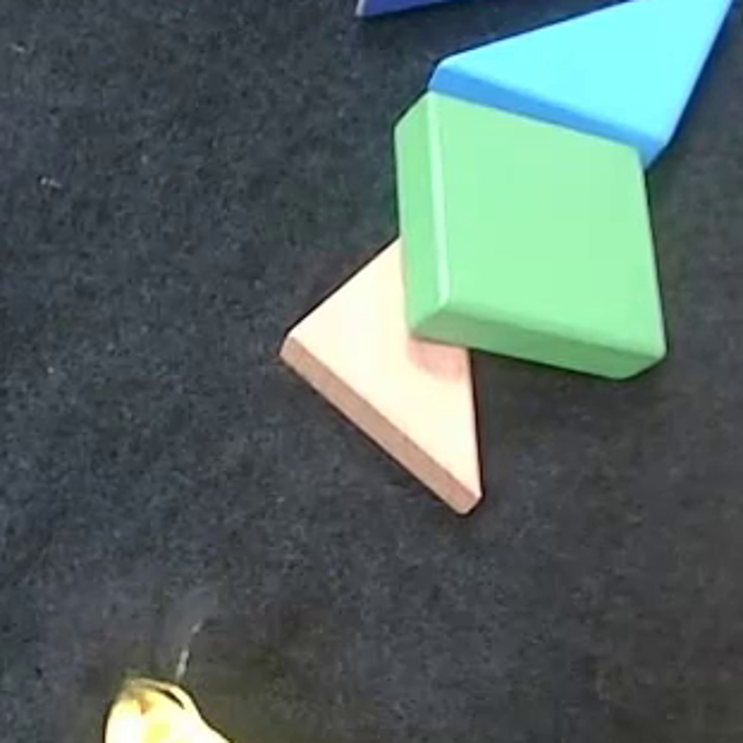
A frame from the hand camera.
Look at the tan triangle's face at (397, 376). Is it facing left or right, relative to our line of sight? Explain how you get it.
Normal (right, down, forward): (0.22, -0.34, -0.91)
Result: right
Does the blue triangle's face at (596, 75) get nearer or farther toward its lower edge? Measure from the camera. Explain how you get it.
Normal (right, down, forward): (0.22, -0.42, -0.88)
Result: nearer
